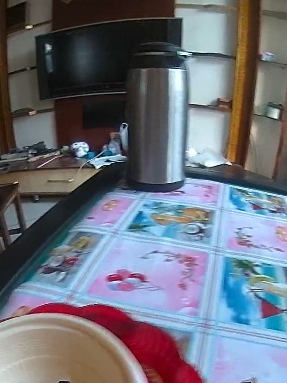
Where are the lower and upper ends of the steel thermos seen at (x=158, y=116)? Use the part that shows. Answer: (x=153, y=192) and (x=164, y=42)
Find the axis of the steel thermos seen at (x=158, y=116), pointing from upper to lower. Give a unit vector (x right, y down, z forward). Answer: x=-0.04, y=0.94, z=0.33
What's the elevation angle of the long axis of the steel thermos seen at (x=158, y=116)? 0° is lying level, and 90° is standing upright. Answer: 87 deg
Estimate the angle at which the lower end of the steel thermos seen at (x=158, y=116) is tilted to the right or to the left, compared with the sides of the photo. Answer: 4 deg to the left
